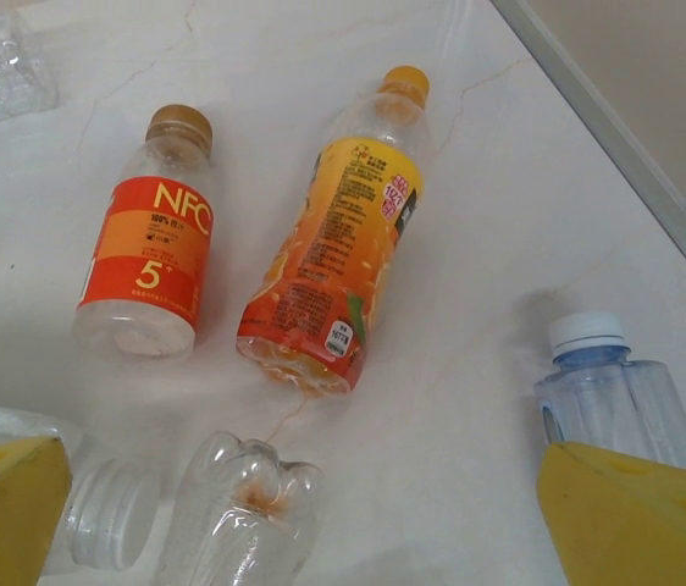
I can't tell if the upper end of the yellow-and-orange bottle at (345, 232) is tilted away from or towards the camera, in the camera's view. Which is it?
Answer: Away from the camera
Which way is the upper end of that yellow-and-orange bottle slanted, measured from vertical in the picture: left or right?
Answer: Right
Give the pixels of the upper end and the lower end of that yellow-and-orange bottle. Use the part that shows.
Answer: (413, 67) and (282, 382)
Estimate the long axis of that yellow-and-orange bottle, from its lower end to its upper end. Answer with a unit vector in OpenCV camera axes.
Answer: x=0.33, y=-0.84, z=0.43
